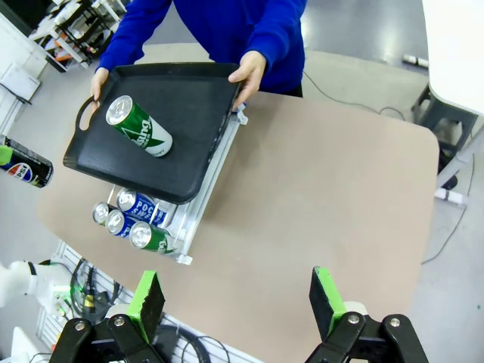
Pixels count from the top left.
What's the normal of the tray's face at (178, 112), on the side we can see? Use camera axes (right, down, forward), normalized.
[-0.30, -0.31, -0.90]
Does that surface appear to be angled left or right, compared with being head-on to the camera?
Left.
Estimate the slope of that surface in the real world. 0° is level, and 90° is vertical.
3°.
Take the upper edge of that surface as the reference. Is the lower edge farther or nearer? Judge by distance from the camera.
Nearer.
